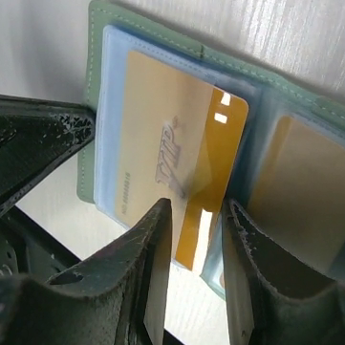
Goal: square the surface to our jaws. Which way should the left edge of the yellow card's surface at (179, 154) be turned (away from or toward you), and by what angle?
Turn it 35 degrees toward me
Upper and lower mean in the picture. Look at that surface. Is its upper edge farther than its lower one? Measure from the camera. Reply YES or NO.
NO
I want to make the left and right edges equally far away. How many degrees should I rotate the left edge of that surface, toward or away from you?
Turn it 41 degrees toward me
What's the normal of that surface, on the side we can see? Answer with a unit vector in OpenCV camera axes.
(-0.64, 0.34, -0.69)
